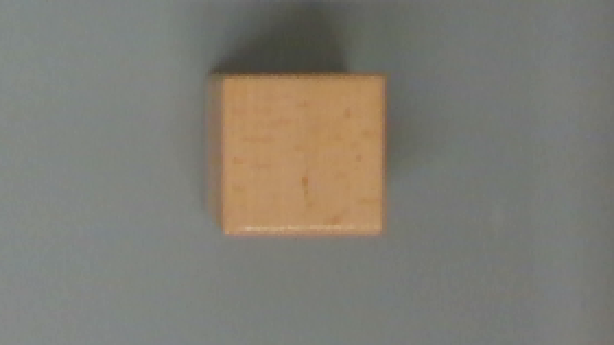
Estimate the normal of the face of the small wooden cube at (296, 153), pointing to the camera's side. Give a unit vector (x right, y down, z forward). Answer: [0.20, 0.09, -0.97]
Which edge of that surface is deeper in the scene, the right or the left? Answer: right
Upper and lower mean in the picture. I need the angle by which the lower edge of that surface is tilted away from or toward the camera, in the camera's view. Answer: away by 4 degrees
